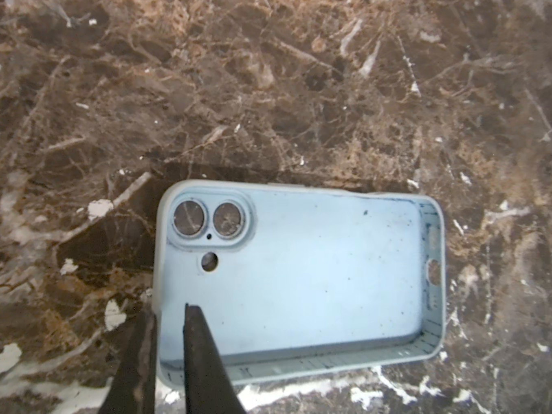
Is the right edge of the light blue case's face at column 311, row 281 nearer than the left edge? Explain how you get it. Normal (right, down, forward): (0.58, 0.07, -0.81)
Result: no
